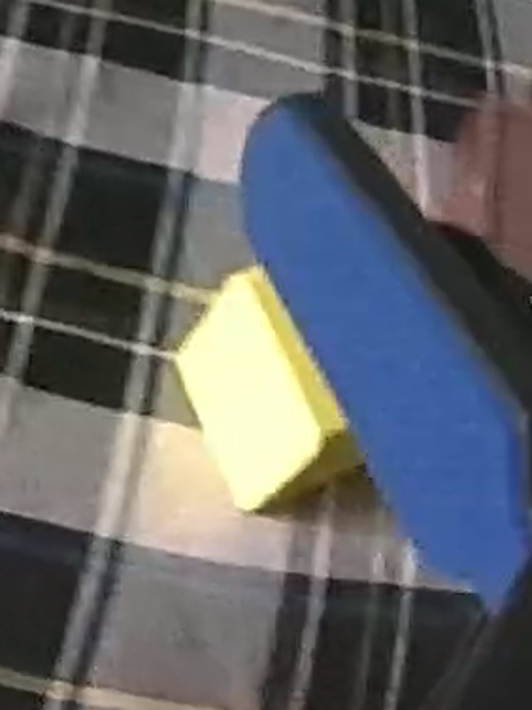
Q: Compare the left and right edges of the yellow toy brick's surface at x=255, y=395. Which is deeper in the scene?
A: The left edge.
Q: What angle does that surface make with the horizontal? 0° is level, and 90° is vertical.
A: 89 degrees.
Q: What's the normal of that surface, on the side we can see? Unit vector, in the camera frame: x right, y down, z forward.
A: [-0.81, 0.27, -0.52]
